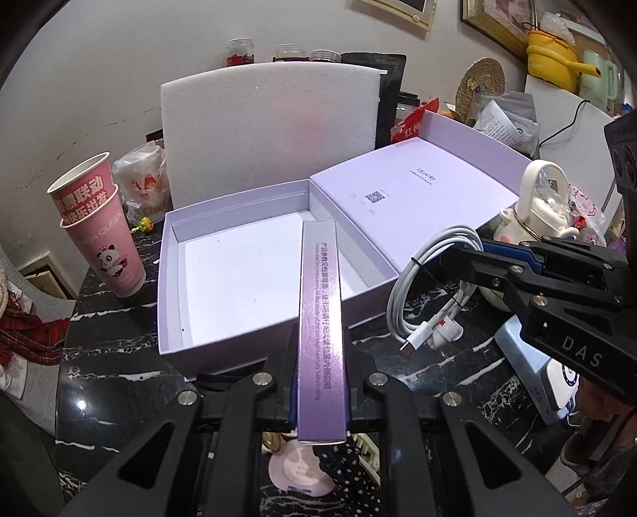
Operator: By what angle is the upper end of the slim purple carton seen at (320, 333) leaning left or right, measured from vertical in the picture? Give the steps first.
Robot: Ends: upper (319, 221); lower (321, 444)
Result: Left by 1°
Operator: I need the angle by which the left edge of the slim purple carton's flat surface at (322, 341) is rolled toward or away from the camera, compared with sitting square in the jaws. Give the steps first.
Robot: Normal (right, down, forward): (0.00, -0.59, -0.81)
Line between the fingertips: (1.00, 0.01, 0.02)
Result: Away by 1°
